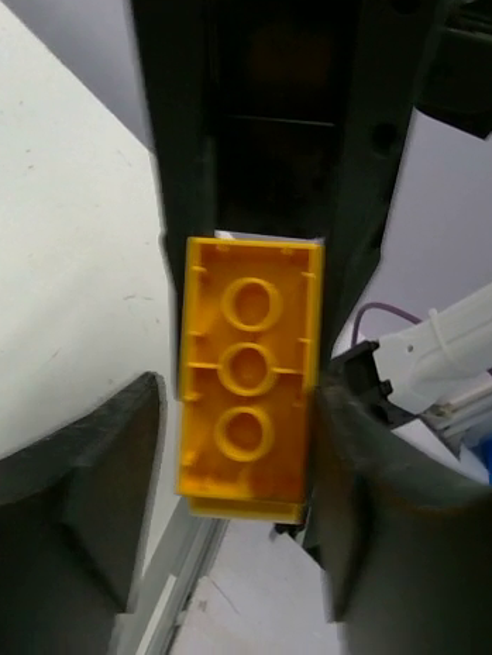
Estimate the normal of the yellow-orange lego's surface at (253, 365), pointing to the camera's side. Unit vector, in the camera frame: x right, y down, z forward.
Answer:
[-0.07, -0.01, -1.00]
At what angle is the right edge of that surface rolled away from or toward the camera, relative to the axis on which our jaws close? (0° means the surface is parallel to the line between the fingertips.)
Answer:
toward the camera by 2 degrees
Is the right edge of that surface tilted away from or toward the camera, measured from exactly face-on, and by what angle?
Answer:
toward the camera by 3 degrees
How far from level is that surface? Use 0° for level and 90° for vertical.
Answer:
58 degrees
